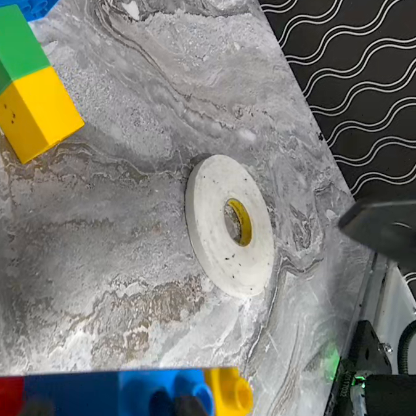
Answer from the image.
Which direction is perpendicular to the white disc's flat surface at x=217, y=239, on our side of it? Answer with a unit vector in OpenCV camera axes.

(0.77, -0.26, -0.58)

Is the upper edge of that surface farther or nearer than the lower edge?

farther

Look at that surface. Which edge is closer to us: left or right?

the left edge

